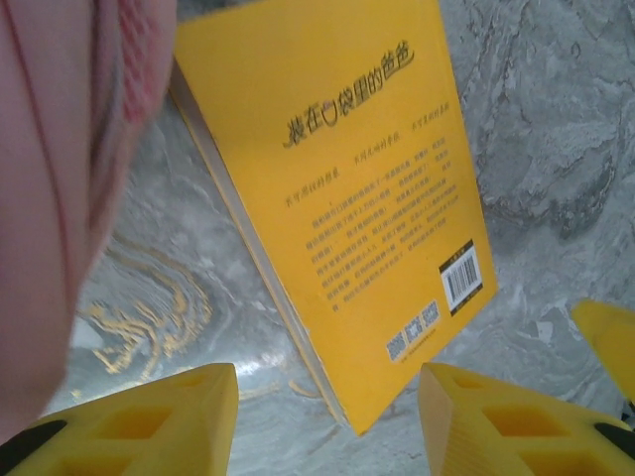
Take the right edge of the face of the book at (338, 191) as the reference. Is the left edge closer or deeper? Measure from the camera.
closer
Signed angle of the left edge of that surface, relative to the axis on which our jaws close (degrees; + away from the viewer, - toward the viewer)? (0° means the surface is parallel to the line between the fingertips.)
-34
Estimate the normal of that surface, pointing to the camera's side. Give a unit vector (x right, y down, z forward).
(0.55, 0.16, -0.82)
